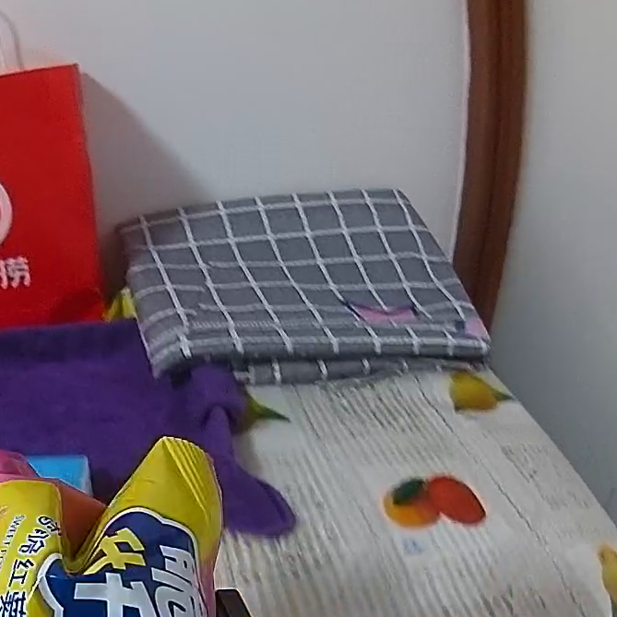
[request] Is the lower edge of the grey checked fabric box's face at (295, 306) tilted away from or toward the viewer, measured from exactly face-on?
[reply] Toward.
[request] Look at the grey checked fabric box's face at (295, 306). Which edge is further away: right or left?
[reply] Right.
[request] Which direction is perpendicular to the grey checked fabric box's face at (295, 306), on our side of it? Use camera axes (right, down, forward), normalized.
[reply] x=0.20, y=-0.82, z=-0.53
